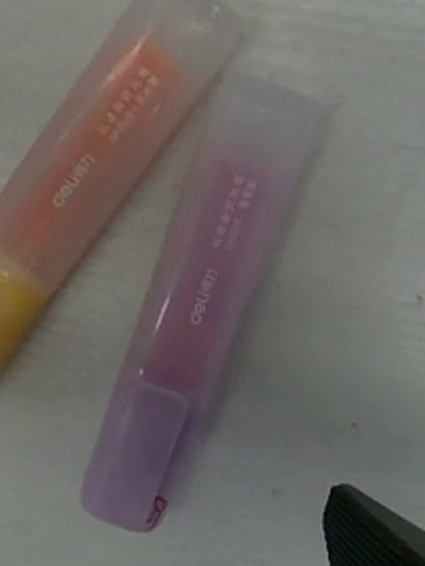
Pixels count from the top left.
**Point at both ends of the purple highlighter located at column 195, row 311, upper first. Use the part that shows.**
column 282, row 87 and column 112, row 523

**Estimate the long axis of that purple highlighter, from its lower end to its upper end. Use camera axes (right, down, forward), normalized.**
x=0.36, y=-0.93, z=-0.06

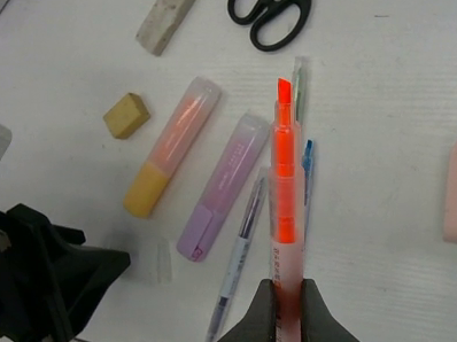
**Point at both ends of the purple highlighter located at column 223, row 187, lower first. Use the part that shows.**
column 186, row 257 and column 261, row 118

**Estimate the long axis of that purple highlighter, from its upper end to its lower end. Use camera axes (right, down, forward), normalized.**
x=-0.47, y=0.87, z=0.17

